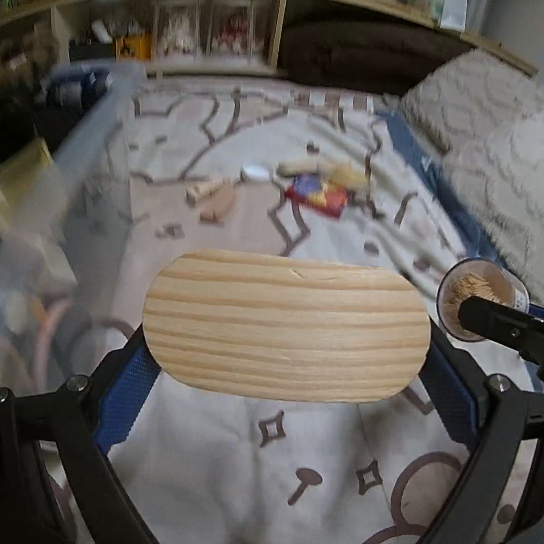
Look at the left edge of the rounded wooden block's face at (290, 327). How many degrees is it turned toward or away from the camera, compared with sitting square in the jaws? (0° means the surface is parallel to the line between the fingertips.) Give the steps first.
Normal (right, down, forward): x=-0.04, y=-0.05, z=-1.00
Line between the fingertips: x=1.00, y=0.01, z=-0.03
Result: Away from the camera by 1°.
